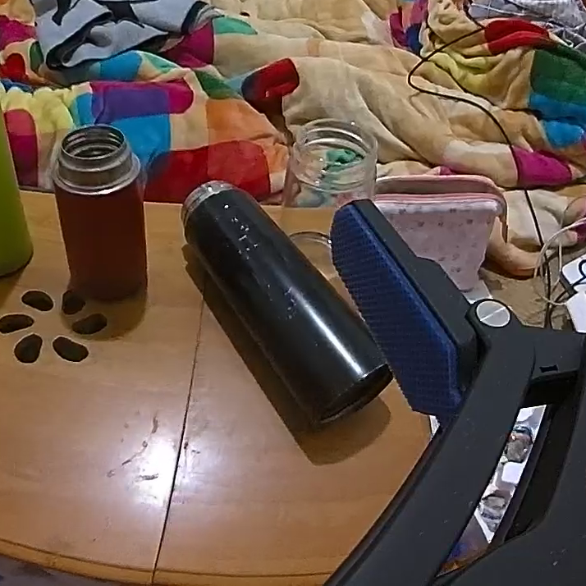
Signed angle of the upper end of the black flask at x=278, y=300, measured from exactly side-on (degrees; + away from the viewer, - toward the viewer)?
32

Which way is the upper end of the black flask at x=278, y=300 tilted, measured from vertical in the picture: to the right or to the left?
To the left.

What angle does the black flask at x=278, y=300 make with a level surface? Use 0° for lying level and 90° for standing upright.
1°.

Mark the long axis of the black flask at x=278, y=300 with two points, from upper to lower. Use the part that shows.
x=195, y=189 and x=360, y=408

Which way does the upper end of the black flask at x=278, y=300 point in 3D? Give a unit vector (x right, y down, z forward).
[-0.54, -0.69, 0.49]

